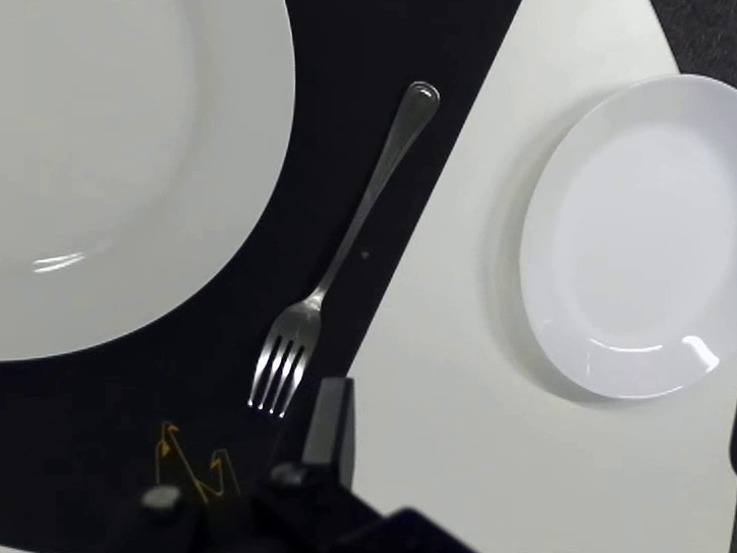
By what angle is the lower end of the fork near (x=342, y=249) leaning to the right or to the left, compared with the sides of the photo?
left by 28 degrees

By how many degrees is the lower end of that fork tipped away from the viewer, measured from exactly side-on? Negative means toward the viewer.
1

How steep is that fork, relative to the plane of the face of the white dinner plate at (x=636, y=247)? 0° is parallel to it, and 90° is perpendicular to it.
2 degrees

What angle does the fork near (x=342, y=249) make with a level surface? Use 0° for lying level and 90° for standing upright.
1 degree

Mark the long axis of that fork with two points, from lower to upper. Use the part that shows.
(x=256, y=409) and (x=430, y=84)

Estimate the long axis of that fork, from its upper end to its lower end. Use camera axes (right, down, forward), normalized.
x=-0.48, y=0.88, z=0.03

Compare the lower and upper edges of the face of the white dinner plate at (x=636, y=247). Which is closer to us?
upper

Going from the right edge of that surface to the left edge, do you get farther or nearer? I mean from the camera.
nearer

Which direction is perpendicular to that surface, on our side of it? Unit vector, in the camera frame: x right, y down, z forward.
x=0.27, y=0.22, z=-0.94

